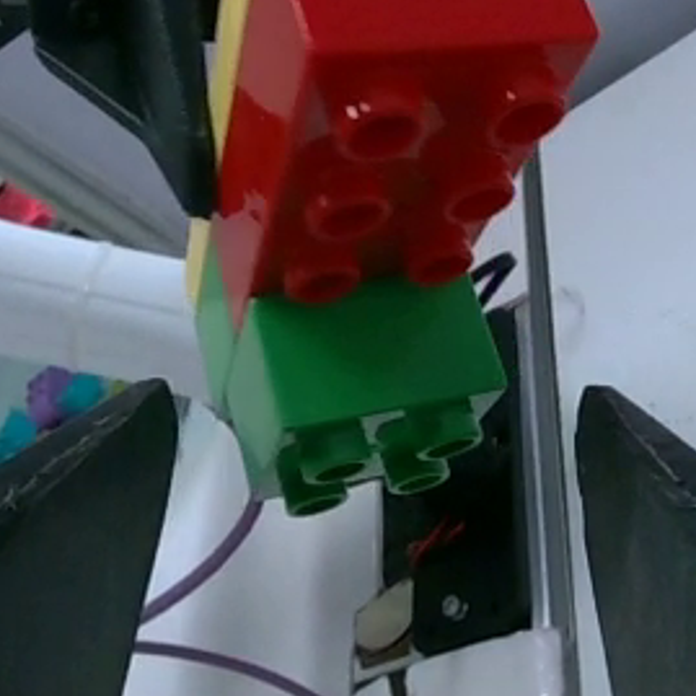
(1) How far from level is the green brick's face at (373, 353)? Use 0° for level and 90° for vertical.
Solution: 58°
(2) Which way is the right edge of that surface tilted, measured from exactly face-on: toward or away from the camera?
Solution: away
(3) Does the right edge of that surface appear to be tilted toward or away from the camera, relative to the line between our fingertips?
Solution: away
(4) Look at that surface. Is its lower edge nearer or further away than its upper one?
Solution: nearer
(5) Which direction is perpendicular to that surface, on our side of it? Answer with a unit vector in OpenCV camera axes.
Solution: x=0.15, y=-0.37, z=-0.92
